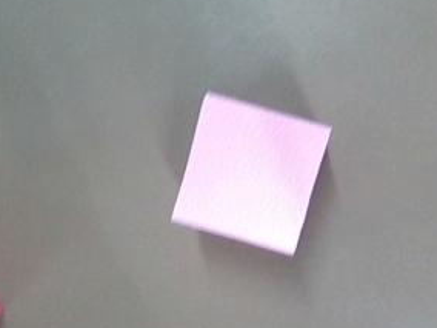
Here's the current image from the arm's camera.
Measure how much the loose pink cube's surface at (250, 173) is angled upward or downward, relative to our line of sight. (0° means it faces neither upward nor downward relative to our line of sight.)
1° up
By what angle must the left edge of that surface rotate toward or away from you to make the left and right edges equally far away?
Turn it 5° toward me
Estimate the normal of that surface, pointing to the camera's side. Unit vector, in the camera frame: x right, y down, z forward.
[-0.14, -0.04, -0.99]
